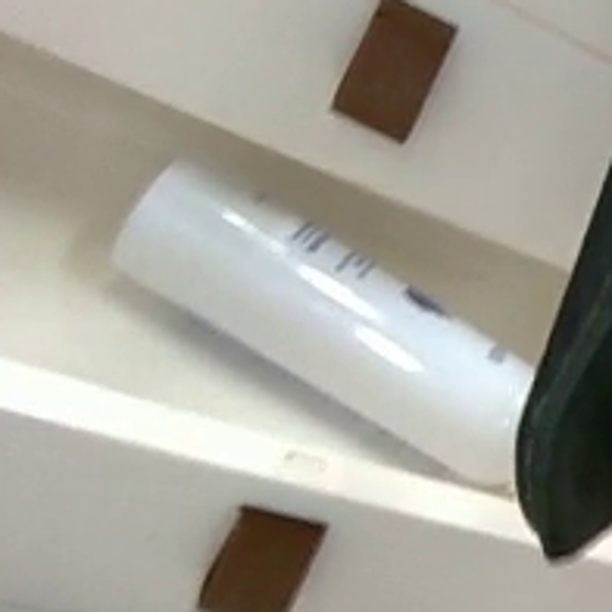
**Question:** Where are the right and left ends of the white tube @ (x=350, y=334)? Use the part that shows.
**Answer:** (x=536, y=447) and (x=135, y=204)

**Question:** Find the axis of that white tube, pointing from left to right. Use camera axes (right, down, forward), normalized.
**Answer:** (0.84, 0.53, -0.11)

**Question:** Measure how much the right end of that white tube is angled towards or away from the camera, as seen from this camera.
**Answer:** towards the camera by 5 degrees

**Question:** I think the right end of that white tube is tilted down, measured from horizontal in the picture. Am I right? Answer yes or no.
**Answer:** yes

